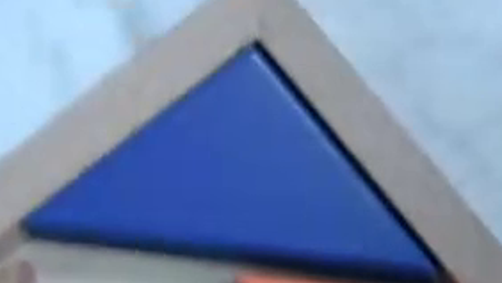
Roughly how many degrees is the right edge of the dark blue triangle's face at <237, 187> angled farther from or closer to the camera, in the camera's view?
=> Closer to the camera by 6 degrees.
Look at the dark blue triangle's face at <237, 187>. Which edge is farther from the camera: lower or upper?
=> The upper edge.
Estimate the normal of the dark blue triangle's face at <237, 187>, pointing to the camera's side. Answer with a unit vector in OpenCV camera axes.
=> x=-0.08, y=-0.36, z=-0.93
